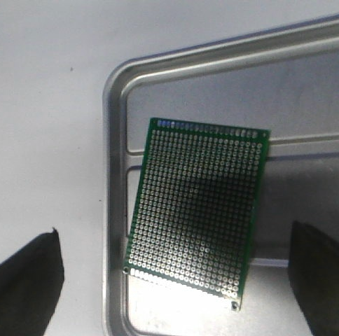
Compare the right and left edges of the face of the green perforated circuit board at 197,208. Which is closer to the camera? the right edge
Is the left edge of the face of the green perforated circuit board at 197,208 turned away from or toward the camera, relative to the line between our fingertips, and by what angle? 24 degrees away from the camera
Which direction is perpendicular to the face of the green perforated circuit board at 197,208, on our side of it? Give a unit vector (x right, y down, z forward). [-0.42, -0.07, -0.91]
